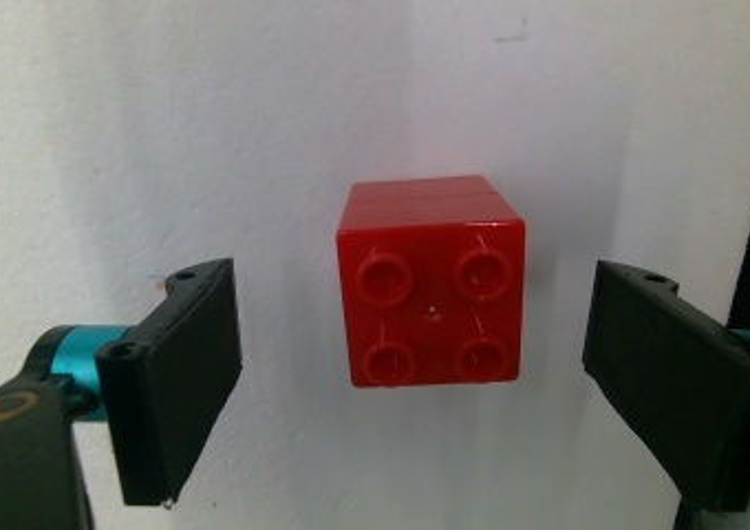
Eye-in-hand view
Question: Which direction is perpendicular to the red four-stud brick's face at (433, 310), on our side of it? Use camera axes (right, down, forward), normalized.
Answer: x=-0.02, y=0.35, z=-0.93

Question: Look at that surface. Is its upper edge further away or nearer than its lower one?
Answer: Nearer

